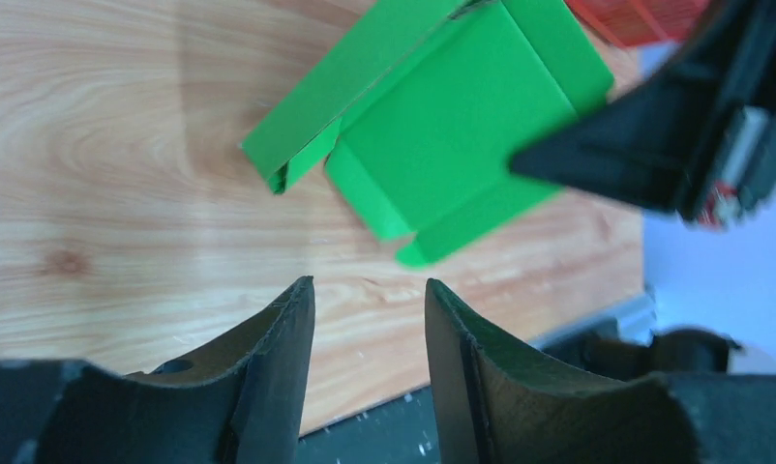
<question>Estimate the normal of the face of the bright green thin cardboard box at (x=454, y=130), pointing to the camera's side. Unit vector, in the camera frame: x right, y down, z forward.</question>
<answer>(-0.23, 0.48, -0.85)</answer>
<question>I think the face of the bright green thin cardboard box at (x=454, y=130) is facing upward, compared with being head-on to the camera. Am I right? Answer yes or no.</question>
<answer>no</answer>
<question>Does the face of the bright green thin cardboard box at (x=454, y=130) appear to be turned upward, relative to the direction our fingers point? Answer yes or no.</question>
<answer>yes</answer>
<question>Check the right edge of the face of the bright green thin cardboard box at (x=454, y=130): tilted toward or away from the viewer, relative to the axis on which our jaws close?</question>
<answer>toward the viewer</answer>
